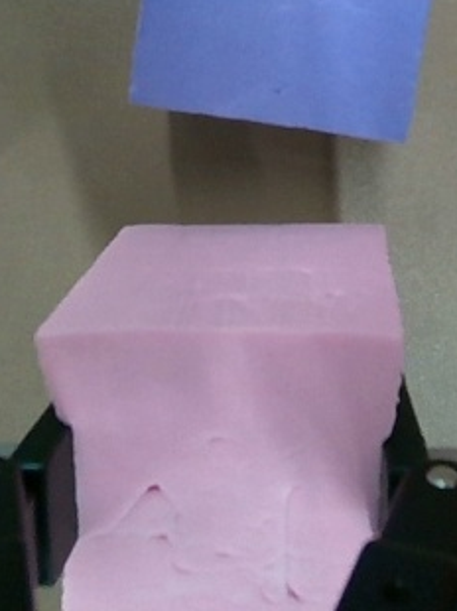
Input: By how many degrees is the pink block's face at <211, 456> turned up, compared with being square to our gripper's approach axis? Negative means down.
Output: -11
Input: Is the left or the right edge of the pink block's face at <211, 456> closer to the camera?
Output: Right
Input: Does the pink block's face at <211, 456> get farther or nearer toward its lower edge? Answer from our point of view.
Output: Farther
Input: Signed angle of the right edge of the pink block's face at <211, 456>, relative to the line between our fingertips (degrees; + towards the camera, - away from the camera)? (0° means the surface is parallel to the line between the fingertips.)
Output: 3
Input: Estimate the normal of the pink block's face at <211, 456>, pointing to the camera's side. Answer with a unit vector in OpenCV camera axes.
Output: (-0.12, 0.47, -0.88)
